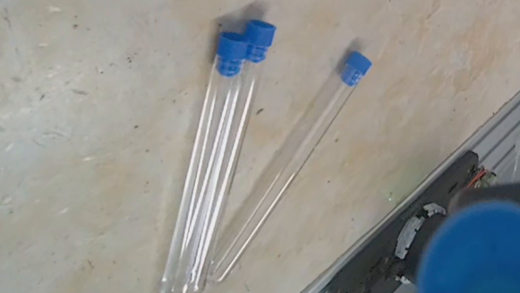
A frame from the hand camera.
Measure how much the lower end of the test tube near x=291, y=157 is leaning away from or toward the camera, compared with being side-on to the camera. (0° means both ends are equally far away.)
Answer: 1° toward
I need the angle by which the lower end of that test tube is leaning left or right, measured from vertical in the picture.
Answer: 34° left
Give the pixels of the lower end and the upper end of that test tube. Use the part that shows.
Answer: x=210, y=278 and x=361, y=53
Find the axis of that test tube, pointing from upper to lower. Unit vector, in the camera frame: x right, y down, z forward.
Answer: [-0.58, 0.81, -0.01]
